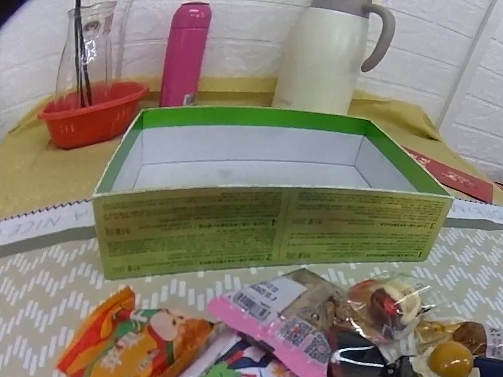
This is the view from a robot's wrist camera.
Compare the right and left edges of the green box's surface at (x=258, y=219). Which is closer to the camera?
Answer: The left edge
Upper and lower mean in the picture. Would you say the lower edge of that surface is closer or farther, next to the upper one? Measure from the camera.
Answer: Farther
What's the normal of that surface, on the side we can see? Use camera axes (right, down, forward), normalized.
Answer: (0.11, 0.47, -0.87)
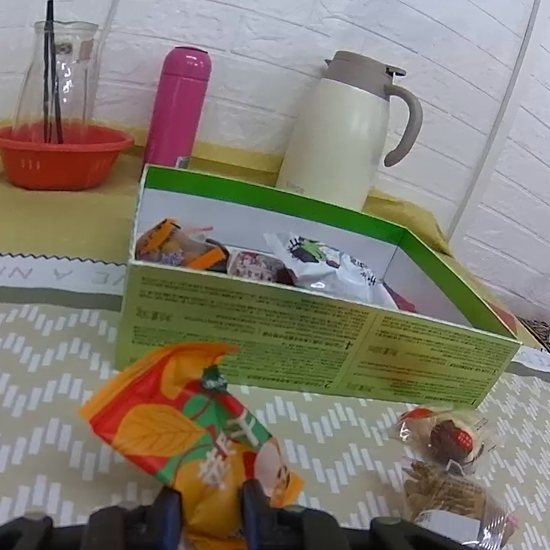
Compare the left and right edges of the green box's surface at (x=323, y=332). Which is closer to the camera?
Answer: The left edge
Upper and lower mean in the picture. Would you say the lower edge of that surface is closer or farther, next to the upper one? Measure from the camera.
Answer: Farther
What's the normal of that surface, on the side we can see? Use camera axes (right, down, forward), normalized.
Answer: (0.20, 0.48, -0.85)
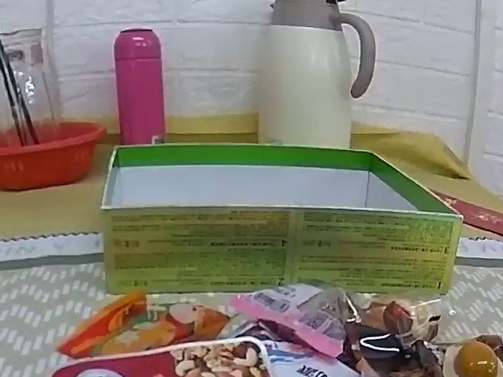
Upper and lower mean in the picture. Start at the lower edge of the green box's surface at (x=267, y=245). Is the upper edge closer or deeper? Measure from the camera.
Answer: Closer
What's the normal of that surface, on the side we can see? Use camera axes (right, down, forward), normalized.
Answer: (0.16, 0.30, -0.94)
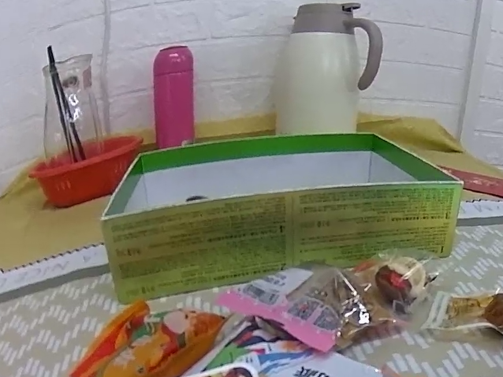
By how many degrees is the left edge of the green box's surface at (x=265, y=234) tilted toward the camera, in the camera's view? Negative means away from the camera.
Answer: 9
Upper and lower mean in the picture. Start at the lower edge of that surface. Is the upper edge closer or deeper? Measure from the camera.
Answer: Closer
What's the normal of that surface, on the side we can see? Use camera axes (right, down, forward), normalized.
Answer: (0.11, 0.30, -0.95)
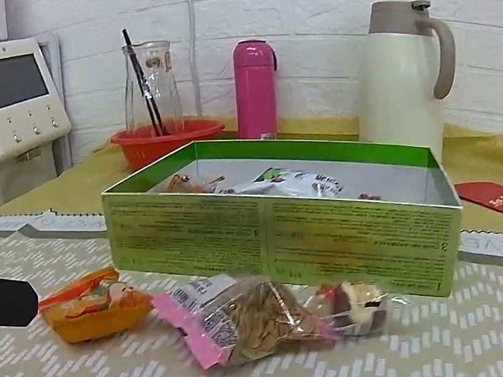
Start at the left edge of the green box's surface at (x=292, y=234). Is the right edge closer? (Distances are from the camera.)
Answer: Yes
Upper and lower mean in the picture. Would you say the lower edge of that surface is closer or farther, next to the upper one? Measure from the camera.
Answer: Farther
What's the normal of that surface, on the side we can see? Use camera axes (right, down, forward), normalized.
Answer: (-0.26, 0.31, -0.92)
